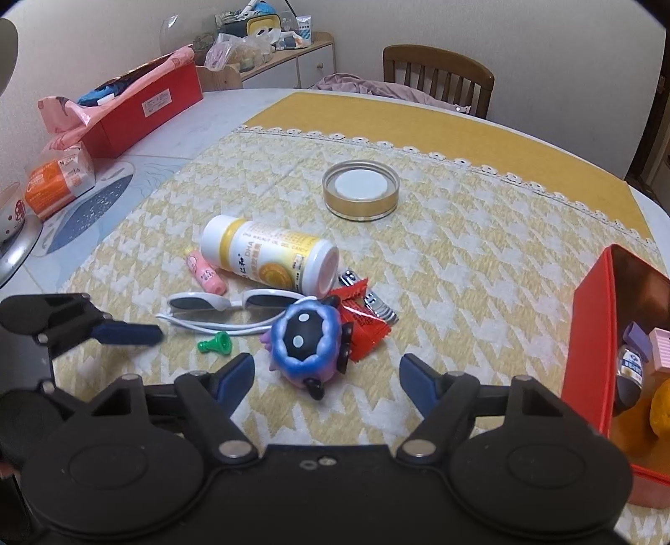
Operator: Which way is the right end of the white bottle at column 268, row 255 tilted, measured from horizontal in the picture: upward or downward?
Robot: Down.
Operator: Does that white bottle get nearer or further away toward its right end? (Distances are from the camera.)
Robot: Nearer.
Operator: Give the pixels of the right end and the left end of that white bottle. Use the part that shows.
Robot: column 337, row 275 and column 201, row 236
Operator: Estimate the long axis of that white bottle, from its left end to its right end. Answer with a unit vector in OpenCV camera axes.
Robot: x=0.92, y=0.26, z=-0.29
